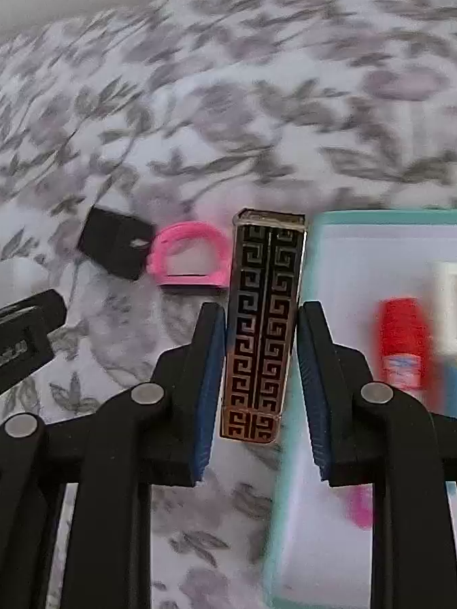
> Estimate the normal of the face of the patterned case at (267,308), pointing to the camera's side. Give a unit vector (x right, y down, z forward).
x=-0.14, y=0.30, z=-0.94
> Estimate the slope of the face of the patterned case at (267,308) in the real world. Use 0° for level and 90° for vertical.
35 degrees.
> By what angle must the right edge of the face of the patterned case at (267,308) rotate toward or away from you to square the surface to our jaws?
Turn it 4 degrees away from me.
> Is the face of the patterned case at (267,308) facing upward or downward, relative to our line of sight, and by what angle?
18 degrees downward.
